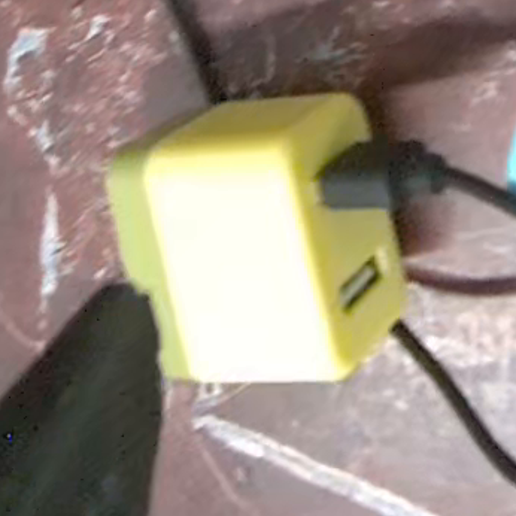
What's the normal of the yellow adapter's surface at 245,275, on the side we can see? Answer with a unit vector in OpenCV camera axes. x=-0.49, y=0.45, z=-0.74
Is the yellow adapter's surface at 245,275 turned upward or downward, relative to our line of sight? down
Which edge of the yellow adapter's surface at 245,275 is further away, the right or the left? left
